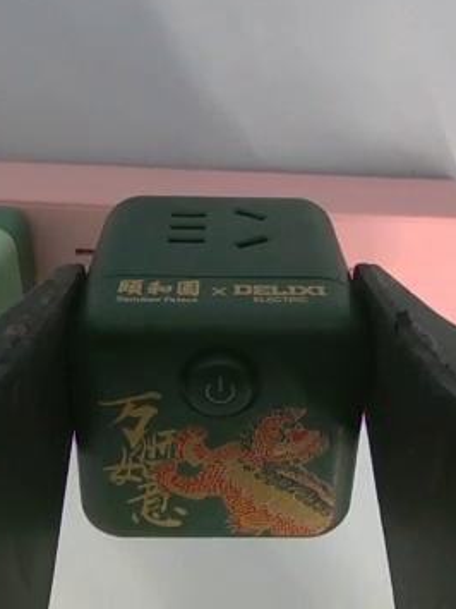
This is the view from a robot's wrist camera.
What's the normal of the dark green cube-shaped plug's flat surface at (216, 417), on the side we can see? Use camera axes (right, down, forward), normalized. (0.03, 0.44, -0.90)
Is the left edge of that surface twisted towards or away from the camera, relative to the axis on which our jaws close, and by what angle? 2° towards.
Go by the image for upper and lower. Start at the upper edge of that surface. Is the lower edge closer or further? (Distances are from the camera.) Further.
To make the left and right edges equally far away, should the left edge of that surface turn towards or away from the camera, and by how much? Turn it 1° away from the camera.
